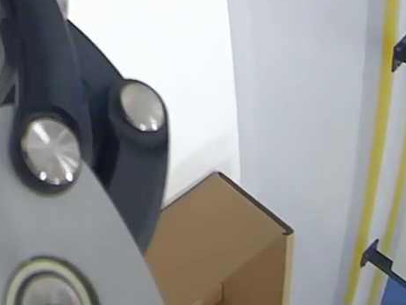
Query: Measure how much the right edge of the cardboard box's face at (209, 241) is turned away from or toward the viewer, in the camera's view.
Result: 5° away
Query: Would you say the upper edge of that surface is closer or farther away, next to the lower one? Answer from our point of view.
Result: Farther away
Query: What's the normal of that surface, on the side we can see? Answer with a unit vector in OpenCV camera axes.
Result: (0.07, -0.48, -0.87)
